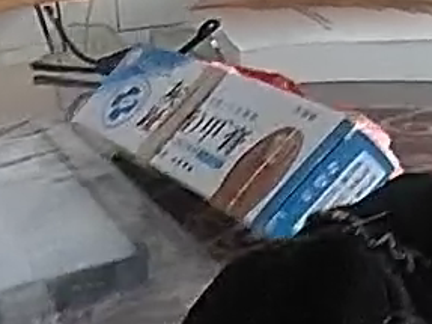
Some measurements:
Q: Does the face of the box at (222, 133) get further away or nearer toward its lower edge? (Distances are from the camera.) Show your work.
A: Normal (right, down, forward): x=-0.65, y=-0.54, z=-0.53
Result: nearer
